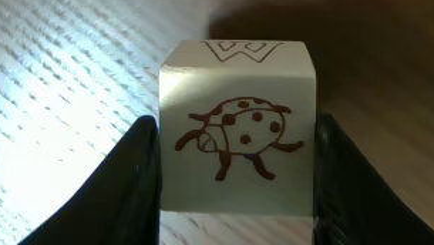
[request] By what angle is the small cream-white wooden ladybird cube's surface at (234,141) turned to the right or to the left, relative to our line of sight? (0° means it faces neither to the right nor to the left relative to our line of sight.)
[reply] 2 degrees to the left
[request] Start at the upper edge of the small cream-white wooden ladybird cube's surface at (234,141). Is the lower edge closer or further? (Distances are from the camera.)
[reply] further
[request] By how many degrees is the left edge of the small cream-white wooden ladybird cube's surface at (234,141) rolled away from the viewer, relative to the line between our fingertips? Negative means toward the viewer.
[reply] 3
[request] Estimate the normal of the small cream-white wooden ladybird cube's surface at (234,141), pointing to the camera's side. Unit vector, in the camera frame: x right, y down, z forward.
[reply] x=-0.08, y=0.28, z=-0.96
